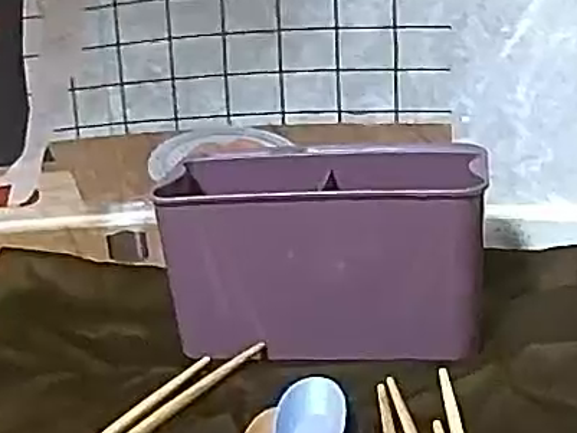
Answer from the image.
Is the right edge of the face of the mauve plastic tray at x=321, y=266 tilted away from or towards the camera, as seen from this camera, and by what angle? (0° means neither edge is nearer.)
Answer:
10 degrees towards
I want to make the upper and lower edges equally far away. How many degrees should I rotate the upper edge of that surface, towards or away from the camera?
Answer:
Turn it 24 degrees away from the camera
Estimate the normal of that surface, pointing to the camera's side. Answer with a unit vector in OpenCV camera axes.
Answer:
(-0.20, 0.35, -0.91)
